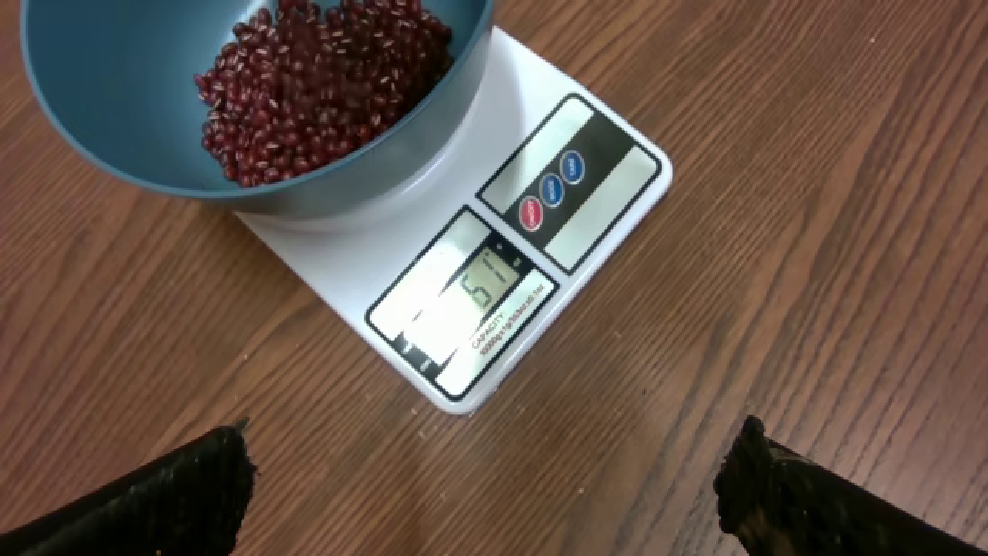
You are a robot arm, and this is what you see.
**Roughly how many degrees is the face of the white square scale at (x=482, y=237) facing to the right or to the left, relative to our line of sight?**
4° to the left

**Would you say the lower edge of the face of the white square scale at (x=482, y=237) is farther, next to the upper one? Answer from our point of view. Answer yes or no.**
no

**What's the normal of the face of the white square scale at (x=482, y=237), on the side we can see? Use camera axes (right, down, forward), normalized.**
(-0.04, -0.17, -0.98)

